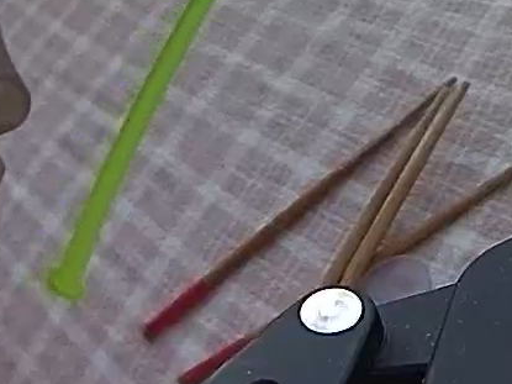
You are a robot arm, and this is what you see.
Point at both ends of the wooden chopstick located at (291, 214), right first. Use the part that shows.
(443, 91) and (142, 335)

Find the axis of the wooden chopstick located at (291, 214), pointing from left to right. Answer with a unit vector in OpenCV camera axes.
x=0.78, y=-0.62, z=-0.09

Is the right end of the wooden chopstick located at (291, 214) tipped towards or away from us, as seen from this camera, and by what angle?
towards by 4°

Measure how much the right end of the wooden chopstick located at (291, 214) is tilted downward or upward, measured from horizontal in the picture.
up by 39°

